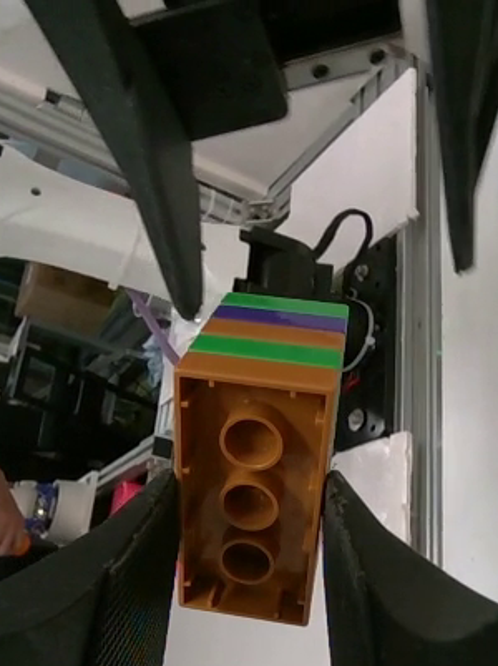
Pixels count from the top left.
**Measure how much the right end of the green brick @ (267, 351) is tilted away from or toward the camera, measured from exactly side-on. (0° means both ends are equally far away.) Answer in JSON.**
{"direction": "toward", "degrees": 6}

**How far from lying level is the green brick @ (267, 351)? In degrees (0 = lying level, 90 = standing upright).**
55°

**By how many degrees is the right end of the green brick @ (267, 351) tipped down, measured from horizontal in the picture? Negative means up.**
7

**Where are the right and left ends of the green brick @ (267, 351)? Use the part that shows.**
(342, 360) and (192, 342)

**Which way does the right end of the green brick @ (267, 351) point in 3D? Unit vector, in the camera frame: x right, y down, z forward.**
x=0.98, y=0.11, z=-0.14

